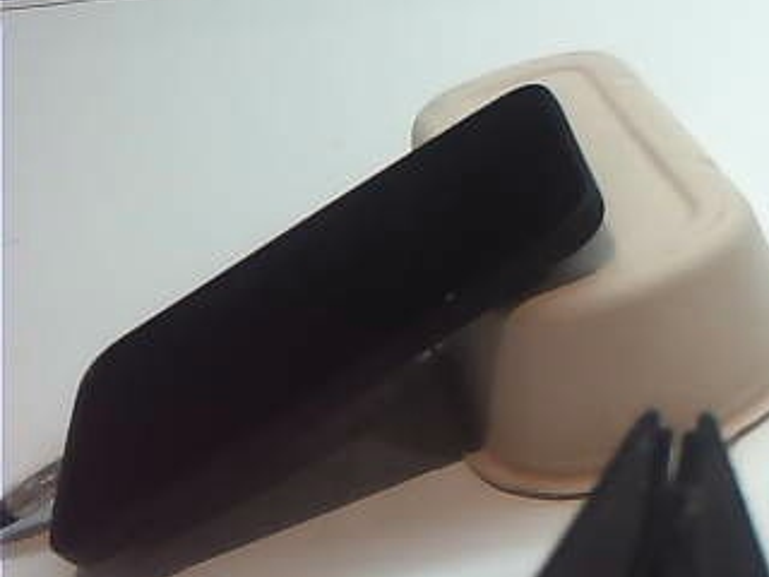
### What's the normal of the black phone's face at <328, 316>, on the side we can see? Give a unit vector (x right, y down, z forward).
[-0.59, -0.57, -0.57]

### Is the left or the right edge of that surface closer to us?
Right

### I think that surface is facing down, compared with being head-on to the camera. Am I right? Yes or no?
No

